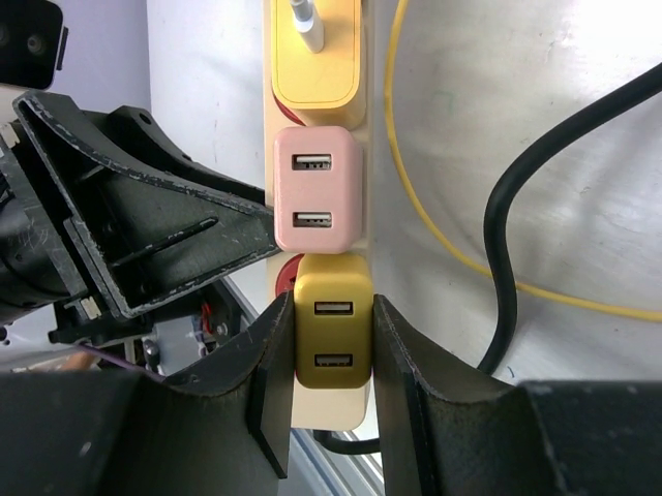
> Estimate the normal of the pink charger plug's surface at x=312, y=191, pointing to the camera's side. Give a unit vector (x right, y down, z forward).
(-0.11, 0.11, -0.99)
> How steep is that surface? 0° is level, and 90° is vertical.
49°
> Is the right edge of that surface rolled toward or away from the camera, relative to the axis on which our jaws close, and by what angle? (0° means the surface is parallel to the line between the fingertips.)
5° toward
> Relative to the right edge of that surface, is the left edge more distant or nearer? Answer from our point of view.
more distant
